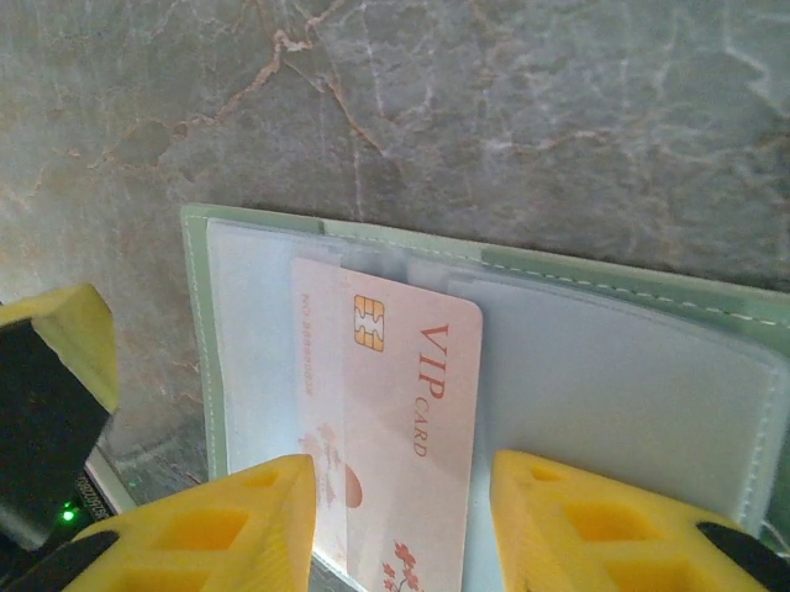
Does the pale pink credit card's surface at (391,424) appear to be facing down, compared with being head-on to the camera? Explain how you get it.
Normal (right, down, forward): [-0.66, 0.19, -0.73]
Result: Yes

